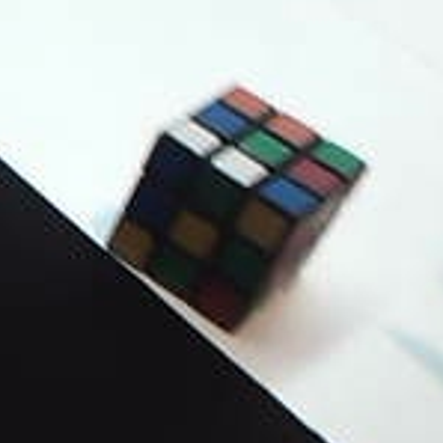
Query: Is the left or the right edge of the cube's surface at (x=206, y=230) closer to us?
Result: Right
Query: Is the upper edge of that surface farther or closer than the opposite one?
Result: Closer
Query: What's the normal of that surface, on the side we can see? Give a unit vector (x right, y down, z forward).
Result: (-0.42, 0.41, -0.81)
